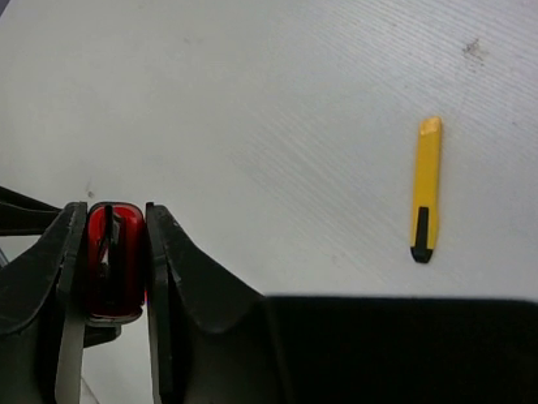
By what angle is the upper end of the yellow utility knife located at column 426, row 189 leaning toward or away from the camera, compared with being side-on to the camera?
3° away from the camera
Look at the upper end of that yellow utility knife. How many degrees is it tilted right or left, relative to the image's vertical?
4° right
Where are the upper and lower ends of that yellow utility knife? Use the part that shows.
column 431, row 116 and column 421, row 263
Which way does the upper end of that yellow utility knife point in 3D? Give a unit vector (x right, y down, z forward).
(0.10, -1.00, -0.01)
